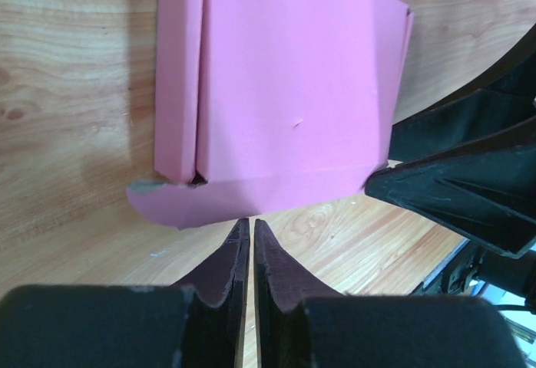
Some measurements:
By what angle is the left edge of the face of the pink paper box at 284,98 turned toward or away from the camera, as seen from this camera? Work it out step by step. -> Normal (right, down, forward): [0.63, 0.23, -0.74]
Result: toward the camera by 42 deg
